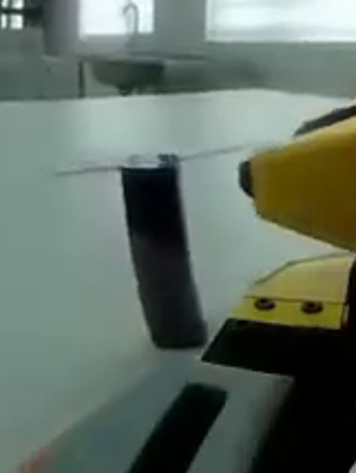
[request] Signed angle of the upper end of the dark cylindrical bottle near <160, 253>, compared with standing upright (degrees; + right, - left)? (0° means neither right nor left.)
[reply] 2
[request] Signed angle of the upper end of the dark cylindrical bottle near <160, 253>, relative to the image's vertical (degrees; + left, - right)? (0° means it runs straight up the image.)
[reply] 8
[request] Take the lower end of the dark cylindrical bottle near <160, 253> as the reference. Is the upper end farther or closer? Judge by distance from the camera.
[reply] Closer
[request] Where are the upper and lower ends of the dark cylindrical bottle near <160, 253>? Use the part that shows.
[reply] <150, 156> and <178, 349>
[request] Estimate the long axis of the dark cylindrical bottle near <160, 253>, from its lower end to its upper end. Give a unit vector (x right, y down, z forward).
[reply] [-0.07, -0.93, -0.35]
